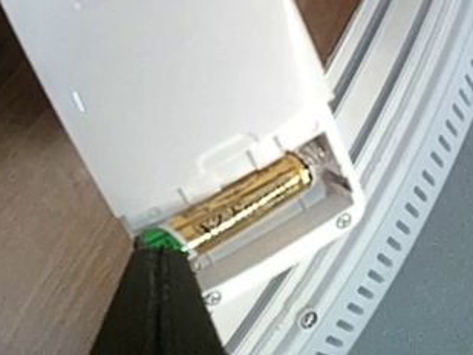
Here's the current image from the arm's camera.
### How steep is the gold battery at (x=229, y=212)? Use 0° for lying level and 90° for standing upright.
6 deg.

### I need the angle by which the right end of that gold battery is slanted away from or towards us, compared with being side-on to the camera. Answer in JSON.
{"direction": "away", "degrees": 13}

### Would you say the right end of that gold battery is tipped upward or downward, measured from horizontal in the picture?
Up.

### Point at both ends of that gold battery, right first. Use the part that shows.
(x=308, y=166) and (x=148, y=253)

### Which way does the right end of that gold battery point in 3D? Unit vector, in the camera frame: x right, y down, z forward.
[0.85, -0.46, 0.27]

